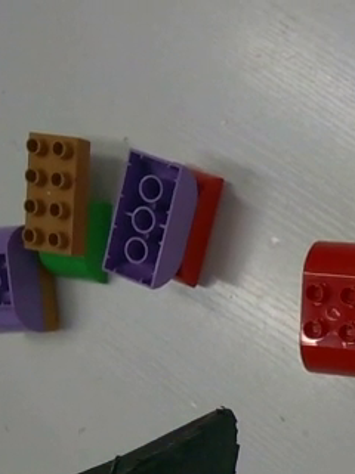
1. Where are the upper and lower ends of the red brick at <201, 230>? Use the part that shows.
<215, 175> and <188, 285>
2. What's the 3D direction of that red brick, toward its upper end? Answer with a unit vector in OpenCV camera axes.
(0.25, -0.97, -0.06)
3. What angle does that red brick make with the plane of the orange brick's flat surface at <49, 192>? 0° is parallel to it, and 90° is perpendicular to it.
2 degrees
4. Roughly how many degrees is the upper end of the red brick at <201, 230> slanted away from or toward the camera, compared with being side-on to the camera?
2 degrees toward
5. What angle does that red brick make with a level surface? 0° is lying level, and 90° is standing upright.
3 degrees
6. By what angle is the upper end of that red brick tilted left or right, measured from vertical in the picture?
14 degrees right
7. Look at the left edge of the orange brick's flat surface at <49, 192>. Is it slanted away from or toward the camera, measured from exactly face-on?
Away
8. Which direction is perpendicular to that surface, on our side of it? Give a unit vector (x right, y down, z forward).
(-0.55, -0.05, -0.83)
